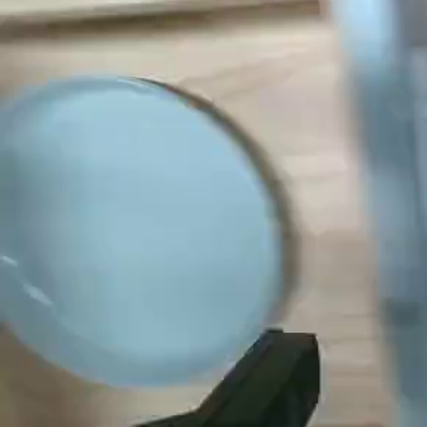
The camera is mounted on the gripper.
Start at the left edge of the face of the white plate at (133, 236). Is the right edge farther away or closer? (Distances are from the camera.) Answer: closer
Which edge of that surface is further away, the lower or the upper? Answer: lower
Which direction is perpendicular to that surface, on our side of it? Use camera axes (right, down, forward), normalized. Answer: x=-0.41, y=0.32, z=-0.85
